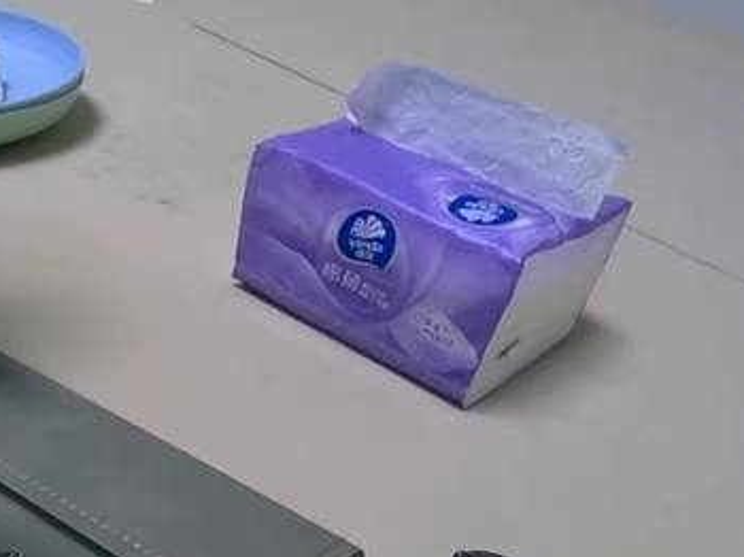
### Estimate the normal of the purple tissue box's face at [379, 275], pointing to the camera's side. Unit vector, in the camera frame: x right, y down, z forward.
(-0.53, 0.18, -0.83)

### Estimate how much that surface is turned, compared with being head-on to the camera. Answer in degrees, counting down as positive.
12

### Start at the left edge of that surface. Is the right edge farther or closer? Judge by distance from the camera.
closer

